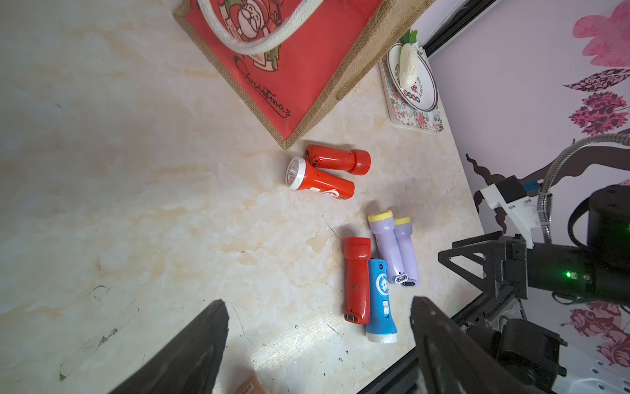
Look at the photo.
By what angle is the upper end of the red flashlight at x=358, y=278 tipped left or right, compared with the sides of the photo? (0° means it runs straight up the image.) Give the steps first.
Ends: upper x=357, y=237; lower x=358, y=324
Result: left by 1 deg
